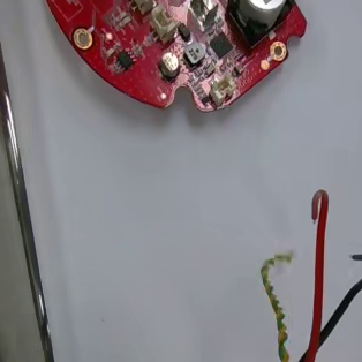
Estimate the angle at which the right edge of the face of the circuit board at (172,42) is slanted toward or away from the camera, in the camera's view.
3 degrees away
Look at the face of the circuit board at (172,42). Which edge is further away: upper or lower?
upper
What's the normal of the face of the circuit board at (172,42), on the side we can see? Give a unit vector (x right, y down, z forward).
[0.05, -0.12, -0.99]
